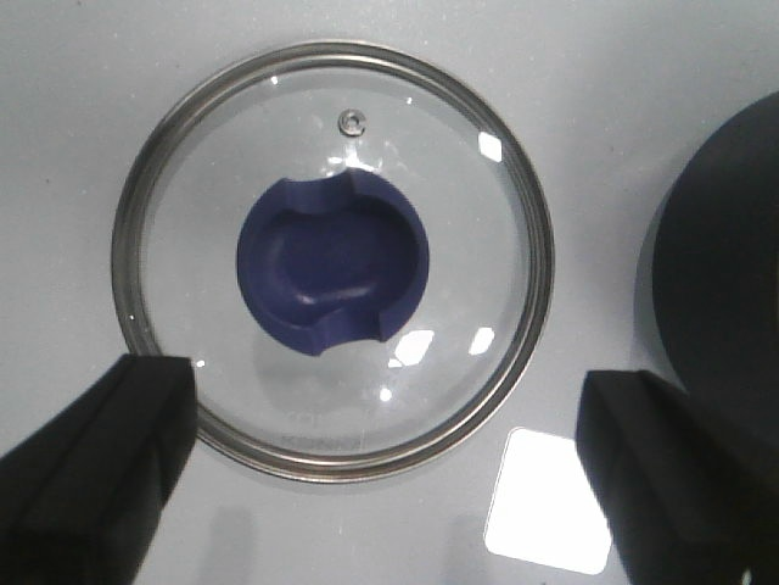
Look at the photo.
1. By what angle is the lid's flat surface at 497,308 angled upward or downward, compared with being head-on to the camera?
Downward by 4 degrees
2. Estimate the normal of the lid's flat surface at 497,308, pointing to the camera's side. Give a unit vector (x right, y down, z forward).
x=0.05, y=0.04, z=-1.00
